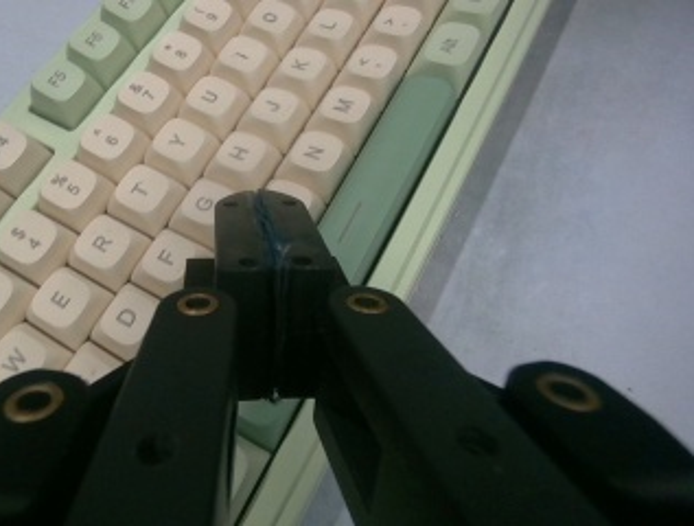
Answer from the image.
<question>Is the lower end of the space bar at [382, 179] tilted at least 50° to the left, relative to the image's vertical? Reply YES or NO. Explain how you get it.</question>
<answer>Ends: lower [331, 271]; upper [439, 76]
Result: NO</answer>
